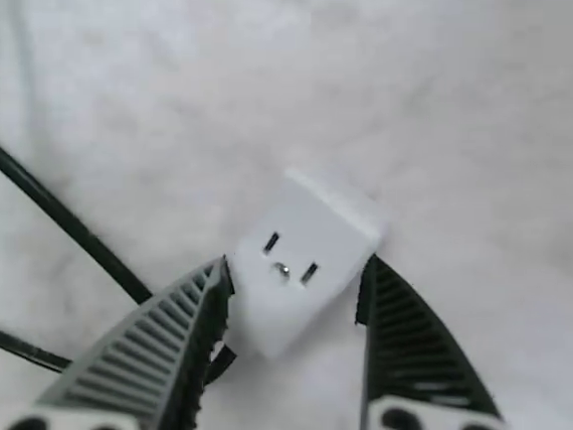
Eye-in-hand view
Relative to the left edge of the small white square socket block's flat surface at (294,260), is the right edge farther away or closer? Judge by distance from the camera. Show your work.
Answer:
Normal (right, down, forward): x=-0.20, y=0.21, z=-0.96
Result: closer
